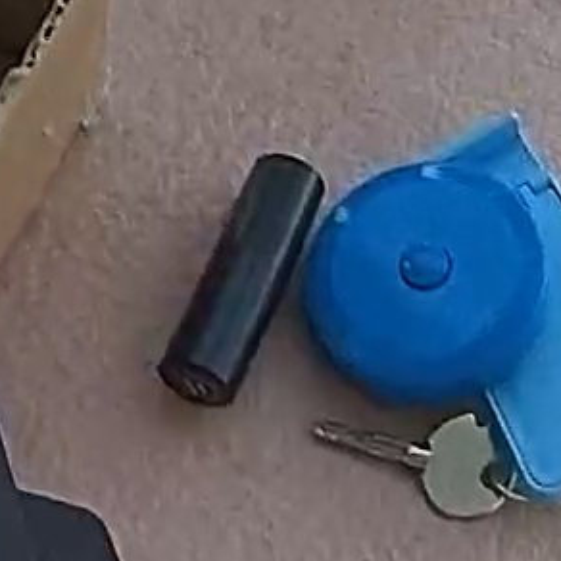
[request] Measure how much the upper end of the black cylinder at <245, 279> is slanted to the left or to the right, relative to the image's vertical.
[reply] 24 degrees to the right
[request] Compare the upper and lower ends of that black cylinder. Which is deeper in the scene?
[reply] the upper end
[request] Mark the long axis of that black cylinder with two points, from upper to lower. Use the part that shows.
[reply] <297, 156> and <190, 400>
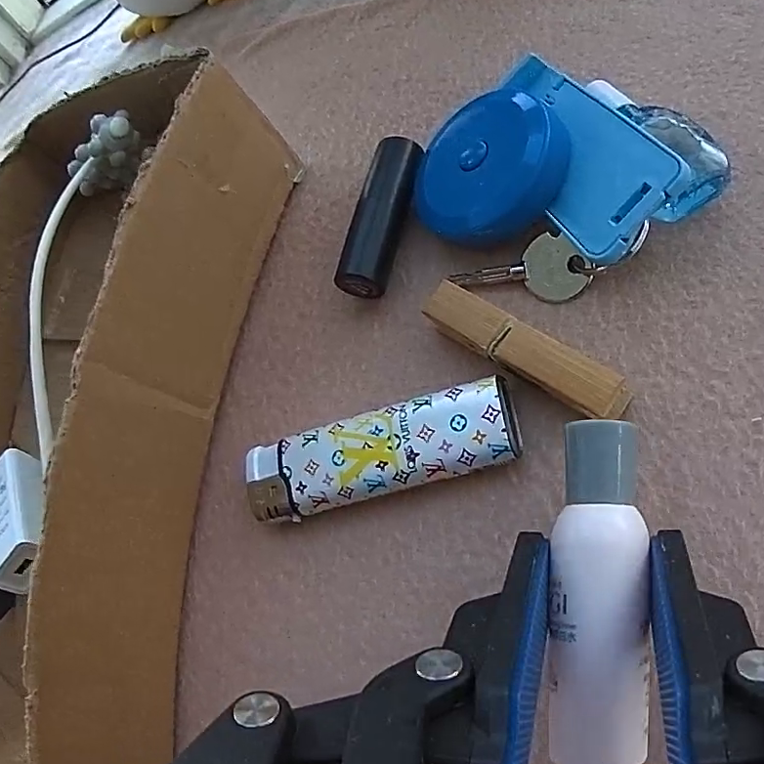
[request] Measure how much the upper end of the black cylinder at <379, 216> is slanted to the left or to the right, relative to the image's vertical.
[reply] 18 degrees to the right
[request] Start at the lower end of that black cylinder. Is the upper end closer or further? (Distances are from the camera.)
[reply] further
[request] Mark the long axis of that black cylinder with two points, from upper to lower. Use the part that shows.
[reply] <406, 137> and <356, 296>
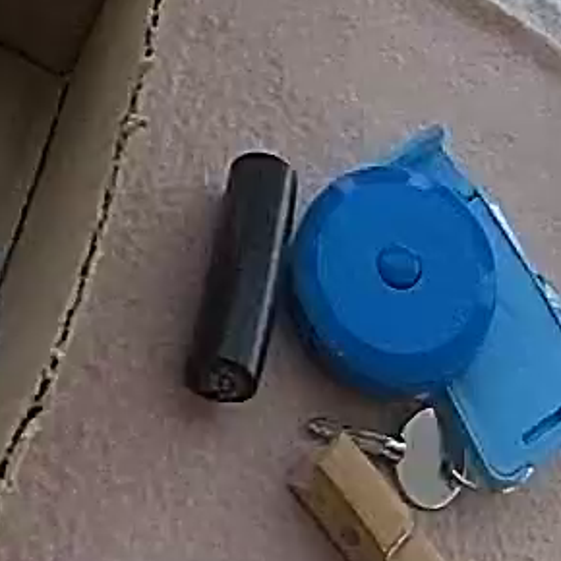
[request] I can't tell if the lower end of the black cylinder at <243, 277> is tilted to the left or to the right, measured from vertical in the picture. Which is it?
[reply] to the left
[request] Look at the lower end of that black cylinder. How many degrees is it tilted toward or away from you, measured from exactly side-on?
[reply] 34 degrees toward me
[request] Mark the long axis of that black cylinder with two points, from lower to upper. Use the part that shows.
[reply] <216, 402> and <264, 151>
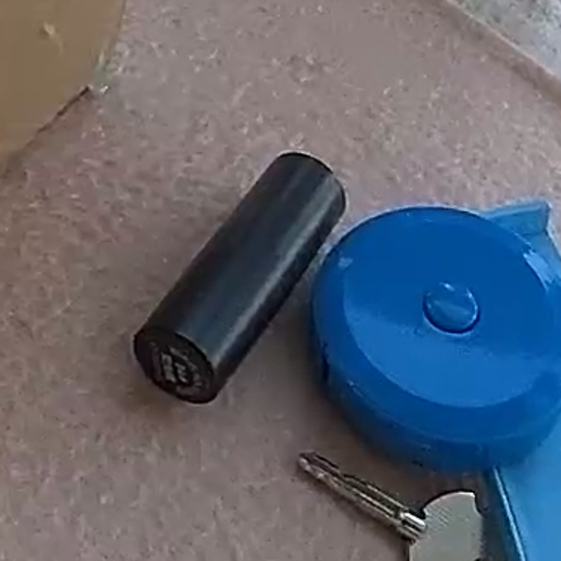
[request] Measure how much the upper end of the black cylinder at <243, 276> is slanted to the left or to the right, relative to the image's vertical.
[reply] 37 degrees to the right
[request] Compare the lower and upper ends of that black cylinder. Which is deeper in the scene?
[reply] the upper end
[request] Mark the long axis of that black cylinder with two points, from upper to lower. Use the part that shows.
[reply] <325, 166> and <158, 386>
